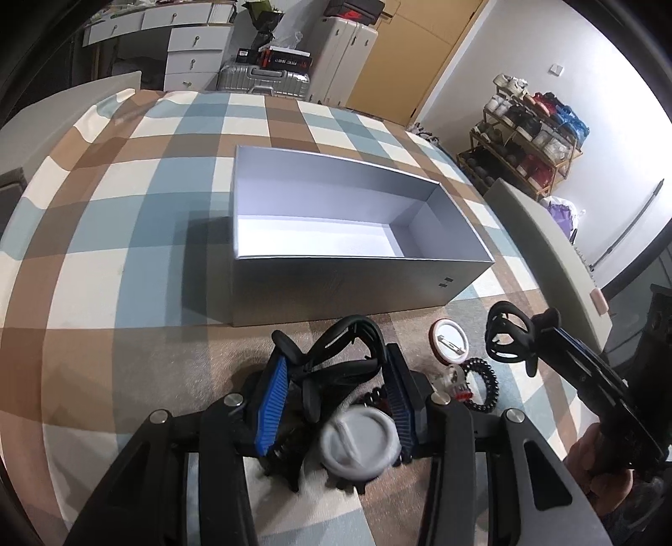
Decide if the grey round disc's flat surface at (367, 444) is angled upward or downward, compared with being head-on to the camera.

upward

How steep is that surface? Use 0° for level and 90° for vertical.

27 degrees

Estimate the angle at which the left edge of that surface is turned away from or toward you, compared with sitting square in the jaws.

away from me by 3 degrees

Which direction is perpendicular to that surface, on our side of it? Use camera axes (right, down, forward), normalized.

(-0.04, -0.81, -0.58)

